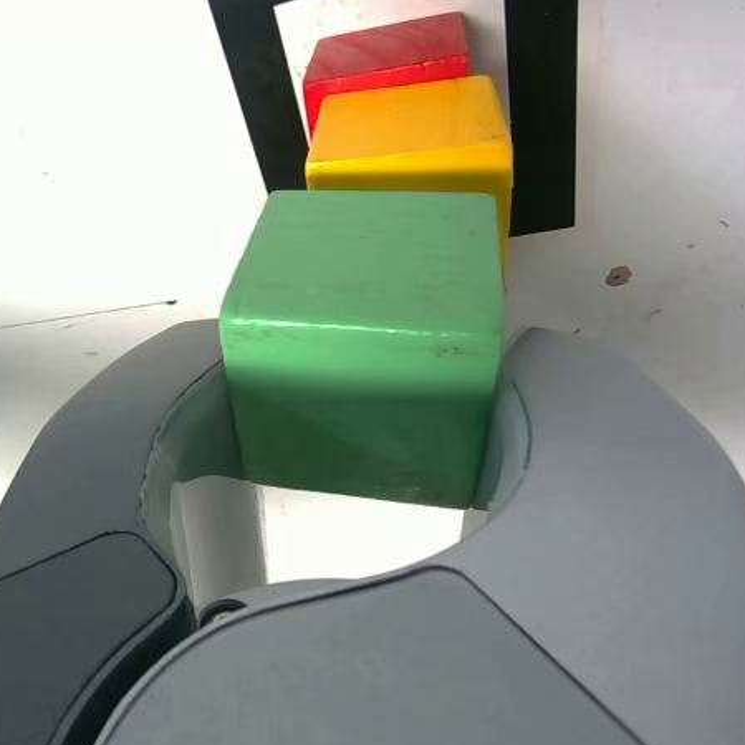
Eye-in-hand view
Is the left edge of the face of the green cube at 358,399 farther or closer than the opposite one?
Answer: Farther.
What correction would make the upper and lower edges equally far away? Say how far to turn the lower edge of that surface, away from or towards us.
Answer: Turn it towards us by 37°.
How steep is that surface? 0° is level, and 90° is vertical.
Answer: 8°.
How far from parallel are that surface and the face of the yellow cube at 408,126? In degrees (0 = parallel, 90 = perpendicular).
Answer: 81°.
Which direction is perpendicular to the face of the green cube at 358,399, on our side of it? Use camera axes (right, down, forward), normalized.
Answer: (-0.10, 0.56, -0.82)
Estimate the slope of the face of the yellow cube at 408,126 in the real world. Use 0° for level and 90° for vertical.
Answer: 88°.
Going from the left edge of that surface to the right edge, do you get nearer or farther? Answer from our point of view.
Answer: Nearer.
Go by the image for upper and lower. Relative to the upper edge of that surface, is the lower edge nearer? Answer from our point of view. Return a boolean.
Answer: True
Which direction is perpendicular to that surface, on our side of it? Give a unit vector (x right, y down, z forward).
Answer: (-0.07, -0.73, -0.68)
